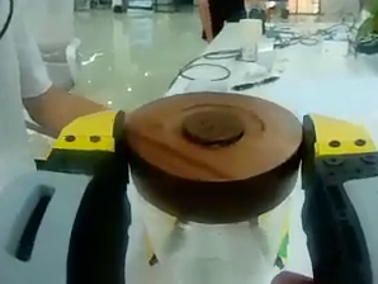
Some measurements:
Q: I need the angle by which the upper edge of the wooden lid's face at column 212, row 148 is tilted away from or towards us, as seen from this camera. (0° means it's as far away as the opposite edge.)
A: Away by 45°.
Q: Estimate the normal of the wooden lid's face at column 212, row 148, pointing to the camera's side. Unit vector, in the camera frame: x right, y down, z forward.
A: [-0.02, -0.73, -0.68]
